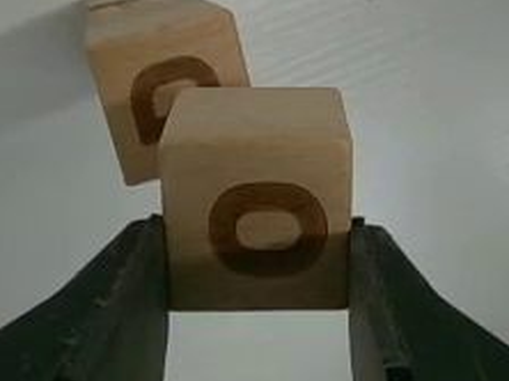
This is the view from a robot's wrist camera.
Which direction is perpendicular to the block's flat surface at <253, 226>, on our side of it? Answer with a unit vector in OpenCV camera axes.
x=0.02, y=0.36, z=-0.93

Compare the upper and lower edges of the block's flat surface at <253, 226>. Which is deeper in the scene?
lower

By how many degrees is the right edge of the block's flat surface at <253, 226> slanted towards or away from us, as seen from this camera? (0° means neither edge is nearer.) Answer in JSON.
{"direction": "away", "degrees": 1}

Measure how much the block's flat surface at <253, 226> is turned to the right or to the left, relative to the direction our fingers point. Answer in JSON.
{"direction": "right", "degrees": 4}

